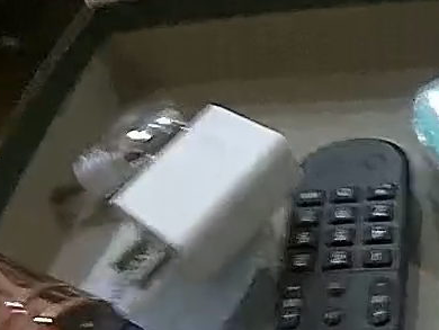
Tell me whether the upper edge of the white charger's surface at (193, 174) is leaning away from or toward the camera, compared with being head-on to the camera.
Away from the camera
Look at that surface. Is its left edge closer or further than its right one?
Further
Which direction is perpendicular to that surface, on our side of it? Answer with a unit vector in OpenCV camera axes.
x=-0.36, y=-0.66, z=-0.66
